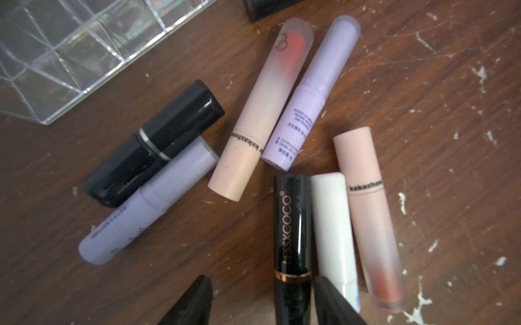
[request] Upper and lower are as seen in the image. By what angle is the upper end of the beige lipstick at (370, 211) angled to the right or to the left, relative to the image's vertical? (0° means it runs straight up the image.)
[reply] 12 deg left
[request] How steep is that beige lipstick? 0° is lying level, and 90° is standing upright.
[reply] 3 deg
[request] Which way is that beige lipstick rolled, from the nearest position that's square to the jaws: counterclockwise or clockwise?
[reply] CCW
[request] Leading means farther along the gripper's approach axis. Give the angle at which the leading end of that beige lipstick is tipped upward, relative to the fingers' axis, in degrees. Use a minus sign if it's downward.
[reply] 66
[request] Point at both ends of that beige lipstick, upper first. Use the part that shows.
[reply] (353, 129) and (390, 311)
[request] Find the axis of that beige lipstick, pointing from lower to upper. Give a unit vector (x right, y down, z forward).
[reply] (-0.24, -0.97, 0.02)
